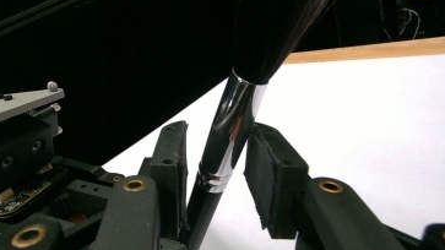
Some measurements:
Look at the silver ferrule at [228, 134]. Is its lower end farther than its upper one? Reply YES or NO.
YES

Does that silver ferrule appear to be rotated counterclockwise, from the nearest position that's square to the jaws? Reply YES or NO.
NO

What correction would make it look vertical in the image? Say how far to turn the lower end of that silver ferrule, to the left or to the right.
turn it 21 degrees to the right

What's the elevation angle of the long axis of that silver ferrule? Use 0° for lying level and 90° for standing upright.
49 degrees

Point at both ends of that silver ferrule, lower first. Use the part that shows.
[206, 190] and [250, 76]

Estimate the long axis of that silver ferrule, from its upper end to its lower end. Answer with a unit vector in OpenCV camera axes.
x=-0.31, y=0.85, z=0.43

